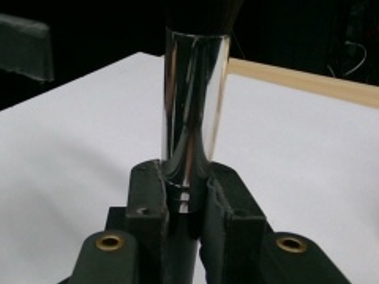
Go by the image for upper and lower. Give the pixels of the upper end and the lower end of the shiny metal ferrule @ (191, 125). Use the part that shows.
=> (203, 32) and (180, 212)
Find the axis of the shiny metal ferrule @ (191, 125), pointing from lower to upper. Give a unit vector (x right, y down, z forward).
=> [0.11, -0.88, -0.47]
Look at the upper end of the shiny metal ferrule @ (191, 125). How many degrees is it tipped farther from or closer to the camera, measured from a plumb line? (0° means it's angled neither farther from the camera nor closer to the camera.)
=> 4° farther.
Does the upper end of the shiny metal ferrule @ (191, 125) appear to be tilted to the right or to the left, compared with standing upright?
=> Right.
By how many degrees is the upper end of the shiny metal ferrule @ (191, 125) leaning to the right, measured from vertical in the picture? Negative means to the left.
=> 7
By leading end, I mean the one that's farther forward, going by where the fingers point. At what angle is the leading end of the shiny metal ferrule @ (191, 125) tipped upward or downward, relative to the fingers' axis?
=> 75° down.
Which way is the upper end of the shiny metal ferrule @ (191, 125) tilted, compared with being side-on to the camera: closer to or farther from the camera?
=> Closer.
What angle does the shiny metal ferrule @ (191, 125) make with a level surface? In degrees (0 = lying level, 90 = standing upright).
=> 78°.
